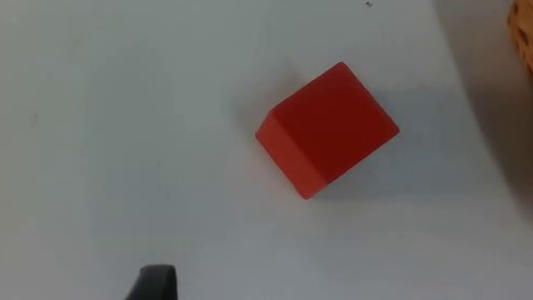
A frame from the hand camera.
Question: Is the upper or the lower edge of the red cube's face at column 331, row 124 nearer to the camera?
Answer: The lower edge.

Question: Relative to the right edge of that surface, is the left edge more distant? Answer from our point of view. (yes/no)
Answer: No.

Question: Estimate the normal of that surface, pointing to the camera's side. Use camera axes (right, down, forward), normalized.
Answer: x=0.18, y=-0.27, z=-0.95

